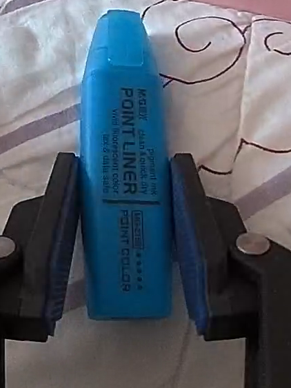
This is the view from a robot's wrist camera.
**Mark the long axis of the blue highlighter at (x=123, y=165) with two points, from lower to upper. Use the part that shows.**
(x=131, y=319) and (x=115, y=10)

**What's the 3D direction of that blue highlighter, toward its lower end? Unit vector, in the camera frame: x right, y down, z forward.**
x=0.07, y=0.95, z=-0.30

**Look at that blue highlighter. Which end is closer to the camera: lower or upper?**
lower

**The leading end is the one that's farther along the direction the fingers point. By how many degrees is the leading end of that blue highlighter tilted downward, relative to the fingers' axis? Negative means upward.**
-40

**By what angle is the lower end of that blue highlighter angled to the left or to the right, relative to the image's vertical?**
3 degrees right

